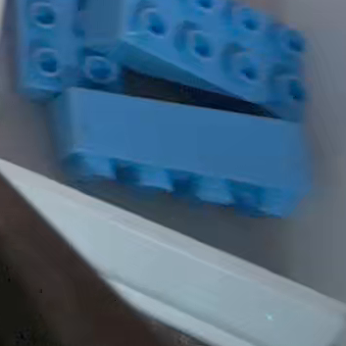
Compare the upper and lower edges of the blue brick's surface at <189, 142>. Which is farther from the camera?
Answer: Upper.
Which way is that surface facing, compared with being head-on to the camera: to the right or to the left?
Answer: Right.
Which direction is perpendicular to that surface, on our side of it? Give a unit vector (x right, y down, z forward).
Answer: x=0.37, y=-0.10, z=-0.92
